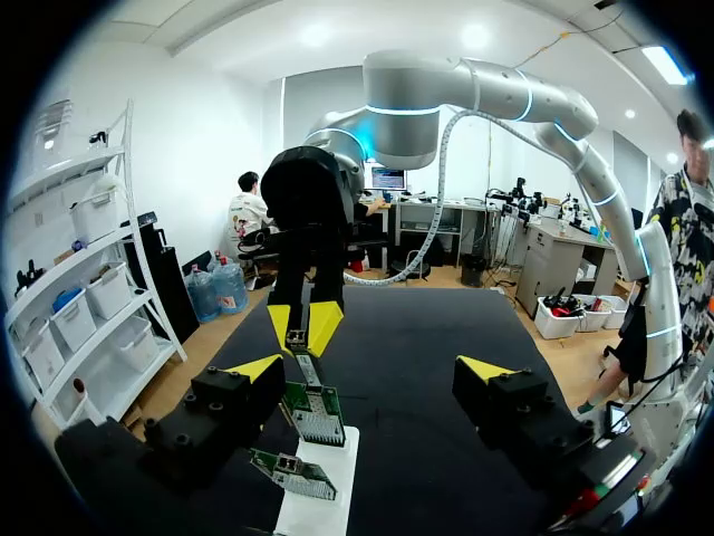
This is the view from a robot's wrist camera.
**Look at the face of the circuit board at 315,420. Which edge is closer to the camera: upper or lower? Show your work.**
Normal (right, down, forward): (-0.09, 0.37, -0.92)
Result: Upper.

